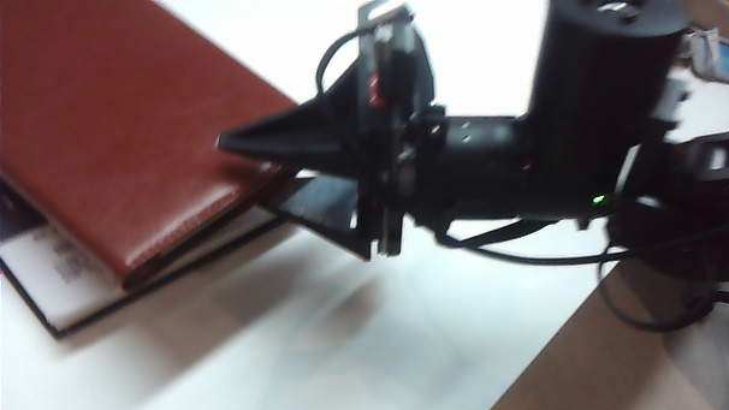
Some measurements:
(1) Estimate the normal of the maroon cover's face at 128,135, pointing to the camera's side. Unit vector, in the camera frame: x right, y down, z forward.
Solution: [0.07, -0.66, -0.75]
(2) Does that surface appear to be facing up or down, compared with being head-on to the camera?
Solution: up
